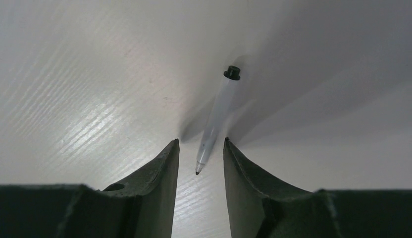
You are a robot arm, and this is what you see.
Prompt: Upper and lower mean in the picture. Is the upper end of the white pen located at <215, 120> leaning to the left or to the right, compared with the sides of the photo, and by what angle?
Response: 21 deg right

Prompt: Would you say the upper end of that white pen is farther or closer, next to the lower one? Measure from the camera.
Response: closer

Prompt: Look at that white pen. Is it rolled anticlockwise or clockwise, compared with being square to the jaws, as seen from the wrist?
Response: clockwise

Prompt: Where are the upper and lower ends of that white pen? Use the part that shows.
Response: <235, 66> and <195, 174>

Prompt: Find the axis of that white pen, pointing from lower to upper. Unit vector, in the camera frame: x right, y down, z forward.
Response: (0.28, -0.80, -0.53)

